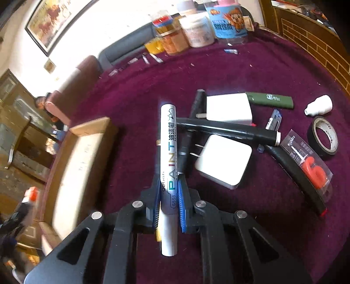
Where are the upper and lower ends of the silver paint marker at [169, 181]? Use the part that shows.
[169, 104] and [168, 256]
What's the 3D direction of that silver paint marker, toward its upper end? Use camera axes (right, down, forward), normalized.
[0.00, -0.95, 0.33]
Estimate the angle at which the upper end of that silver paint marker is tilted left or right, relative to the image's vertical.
Right by 1 deg.
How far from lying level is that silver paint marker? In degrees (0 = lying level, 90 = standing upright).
12 deg.
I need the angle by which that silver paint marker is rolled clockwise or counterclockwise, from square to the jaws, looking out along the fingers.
Clockwise by 1 deg.
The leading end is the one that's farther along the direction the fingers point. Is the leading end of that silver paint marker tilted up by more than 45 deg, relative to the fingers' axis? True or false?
True.
